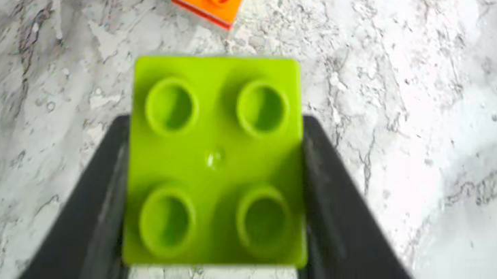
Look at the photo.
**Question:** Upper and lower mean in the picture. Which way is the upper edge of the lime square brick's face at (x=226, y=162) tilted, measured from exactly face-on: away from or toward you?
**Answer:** Toward.

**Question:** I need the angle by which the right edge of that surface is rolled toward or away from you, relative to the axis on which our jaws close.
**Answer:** Away by 1 deg.

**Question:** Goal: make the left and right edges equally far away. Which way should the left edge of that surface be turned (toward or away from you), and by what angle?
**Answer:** Turn it away from me by 3 deg.

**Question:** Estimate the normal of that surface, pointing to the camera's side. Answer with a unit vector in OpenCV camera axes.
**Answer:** (0.10, 0.15, -0.98)

